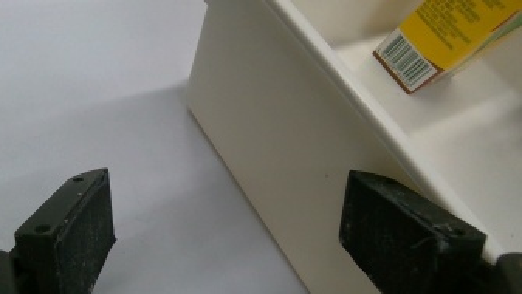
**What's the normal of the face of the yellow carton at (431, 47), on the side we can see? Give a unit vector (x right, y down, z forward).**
[-0.61, 0.34, -0.72]

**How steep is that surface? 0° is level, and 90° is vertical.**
82 degrees.

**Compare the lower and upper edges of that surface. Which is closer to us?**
The upper edge.

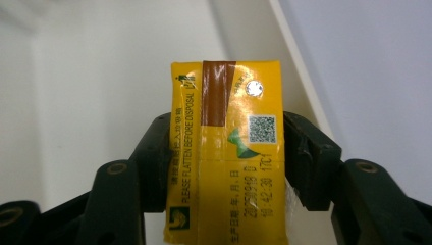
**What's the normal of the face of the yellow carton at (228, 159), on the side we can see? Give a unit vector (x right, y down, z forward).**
[-0.04, -0.21, -0.98]

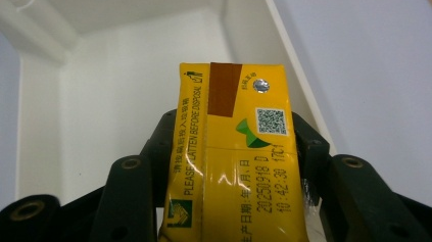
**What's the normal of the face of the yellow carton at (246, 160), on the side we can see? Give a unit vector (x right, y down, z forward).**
[0.01, -0.38, -0.92]

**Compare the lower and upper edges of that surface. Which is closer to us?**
The lower edge.

